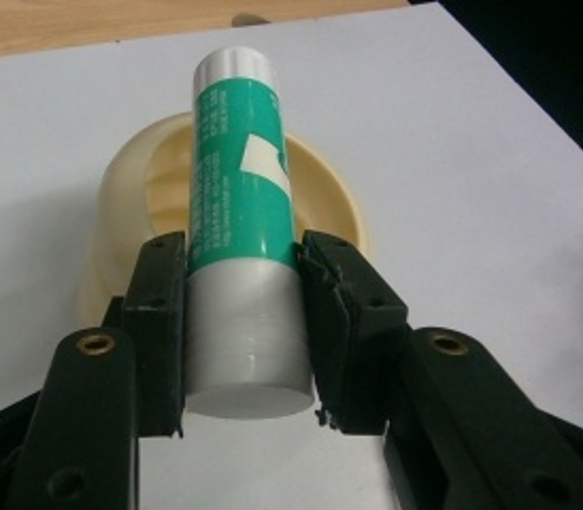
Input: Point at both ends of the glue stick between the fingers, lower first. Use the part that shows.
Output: (243, 417) and (242, 46)
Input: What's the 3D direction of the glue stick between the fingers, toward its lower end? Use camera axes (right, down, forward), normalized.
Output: (0.06, 0.85, -0.53)
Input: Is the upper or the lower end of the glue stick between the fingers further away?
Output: Upper
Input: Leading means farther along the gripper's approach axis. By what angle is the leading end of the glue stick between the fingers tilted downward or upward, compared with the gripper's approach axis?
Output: 41° up
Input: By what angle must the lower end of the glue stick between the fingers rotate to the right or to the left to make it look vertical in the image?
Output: 0°
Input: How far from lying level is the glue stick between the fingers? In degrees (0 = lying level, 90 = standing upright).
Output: 2°
